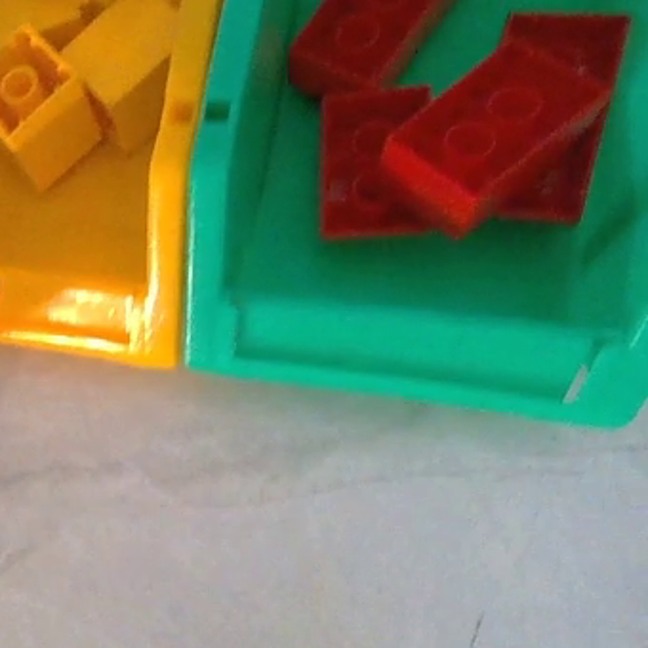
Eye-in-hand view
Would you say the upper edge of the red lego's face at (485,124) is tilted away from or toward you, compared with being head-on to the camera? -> Away
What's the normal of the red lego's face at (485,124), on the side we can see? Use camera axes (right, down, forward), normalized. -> [0.14, -0.44, -0.89]
